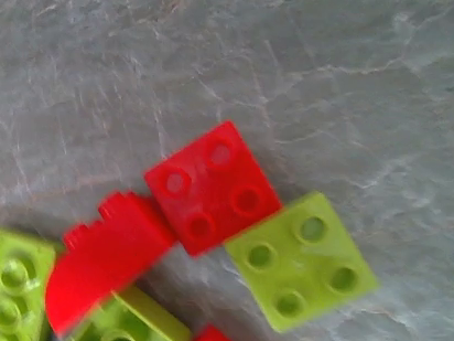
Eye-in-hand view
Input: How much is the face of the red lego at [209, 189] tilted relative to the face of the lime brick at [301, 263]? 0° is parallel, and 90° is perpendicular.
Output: 5 degrees
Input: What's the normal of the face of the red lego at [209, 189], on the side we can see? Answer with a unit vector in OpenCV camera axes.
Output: x=0.03, y=-0.02, z=-1.00
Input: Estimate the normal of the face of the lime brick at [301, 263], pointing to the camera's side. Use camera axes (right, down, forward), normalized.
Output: x=-0.07, y=-0.02, z=-1.00
